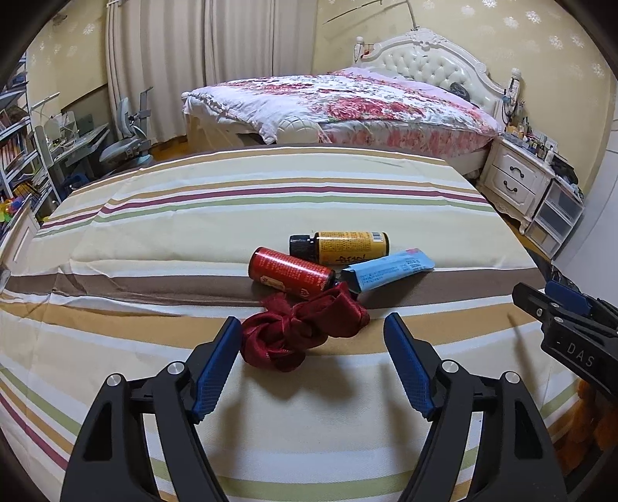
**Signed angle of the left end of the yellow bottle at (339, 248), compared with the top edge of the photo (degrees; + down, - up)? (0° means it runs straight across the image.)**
1

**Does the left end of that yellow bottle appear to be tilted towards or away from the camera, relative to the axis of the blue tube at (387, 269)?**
away

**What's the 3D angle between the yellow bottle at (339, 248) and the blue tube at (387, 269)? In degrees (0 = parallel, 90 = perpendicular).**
38°

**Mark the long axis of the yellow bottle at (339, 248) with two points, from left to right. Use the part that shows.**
(289, 249) and (389, 247)

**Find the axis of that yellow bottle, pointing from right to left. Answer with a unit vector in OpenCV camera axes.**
[-1.00, 0.02, 0.04]

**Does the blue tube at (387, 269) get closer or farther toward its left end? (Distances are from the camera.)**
closer

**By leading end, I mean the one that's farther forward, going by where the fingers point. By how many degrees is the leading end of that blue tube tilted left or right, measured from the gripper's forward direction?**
54° right

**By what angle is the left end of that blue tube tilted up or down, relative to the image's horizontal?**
17° down

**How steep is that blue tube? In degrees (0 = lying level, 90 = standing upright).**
18°

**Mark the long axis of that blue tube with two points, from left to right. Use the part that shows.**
(341, 283) and (432, 255)

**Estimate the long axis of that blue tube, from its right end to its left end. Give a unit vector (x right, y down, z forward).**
[-0.81, 0.13, -0.57]

